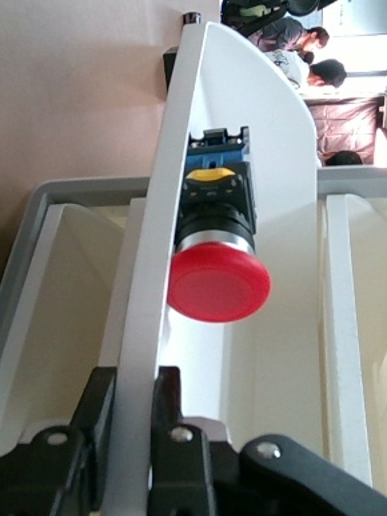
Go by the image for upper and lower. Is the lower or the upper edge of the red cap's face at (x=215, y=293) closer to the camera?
Upper.

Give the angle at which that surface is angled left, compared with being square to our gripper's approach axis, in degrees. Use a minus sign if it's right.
2

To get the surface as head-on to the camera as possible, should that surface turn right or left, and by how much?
Turn it left by 5 degrees.

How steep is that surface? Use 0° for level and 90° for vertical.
81 degrees.

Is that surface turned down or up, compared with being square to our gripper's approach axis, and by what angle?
Down by 36 degrees.

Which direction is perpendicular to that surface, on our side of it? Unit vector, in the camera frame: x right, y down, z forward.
(0.02, 0.73, -0.68)

